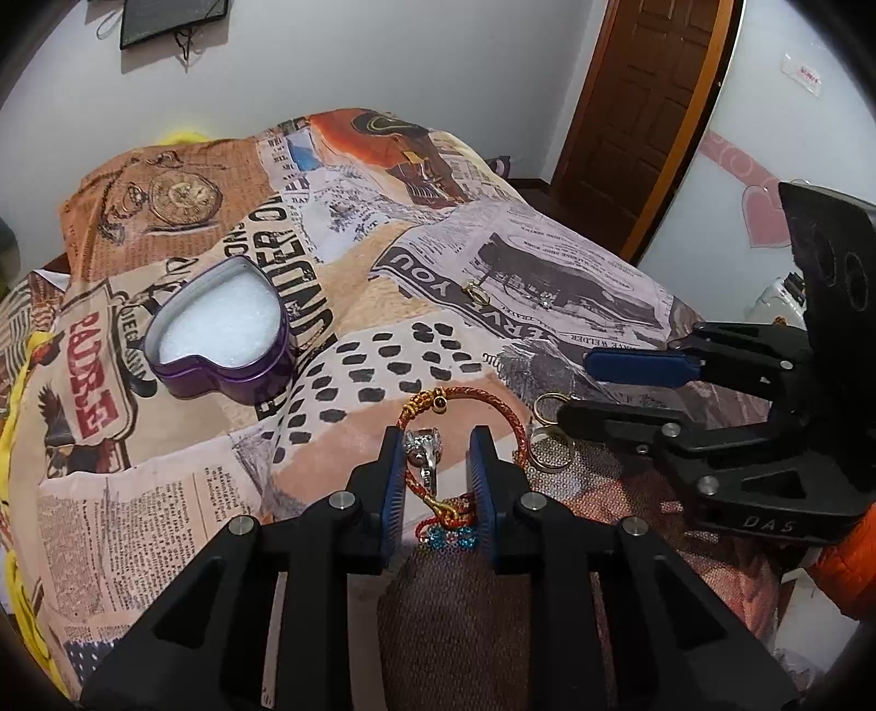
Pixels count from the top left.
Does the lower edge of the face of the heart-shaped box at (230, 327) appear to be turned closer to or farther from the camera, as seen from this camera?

Closer.

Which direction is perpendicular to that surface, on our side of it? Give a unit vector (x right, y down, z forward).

(0.11, -0.58, -0.81)

